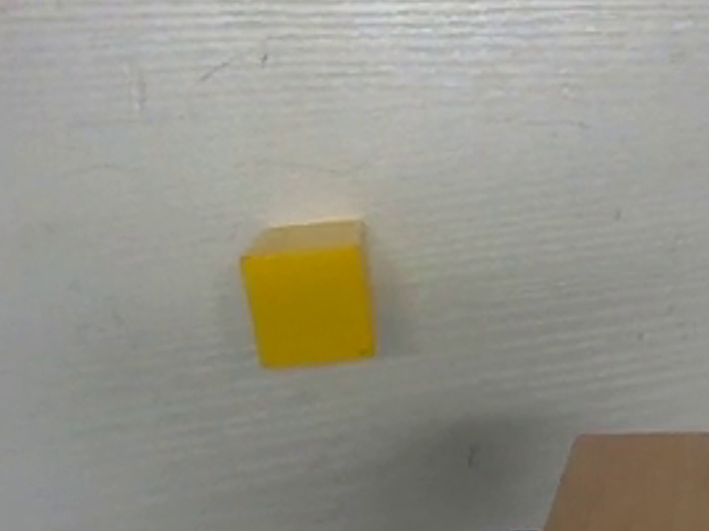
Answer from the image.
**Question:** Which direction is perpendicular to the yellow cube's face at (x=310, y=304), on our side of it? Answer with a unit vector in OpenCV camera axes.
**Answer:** [-0.01, 0.12, -0.99]

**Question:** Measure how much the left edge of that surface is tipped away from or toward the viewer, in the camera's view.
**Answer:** 3 degrees away from the viewer

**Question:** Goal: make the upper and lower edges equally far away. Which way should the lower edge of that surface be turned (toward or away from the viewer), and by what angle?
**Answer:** Turn it 9 degrees toward the viewer

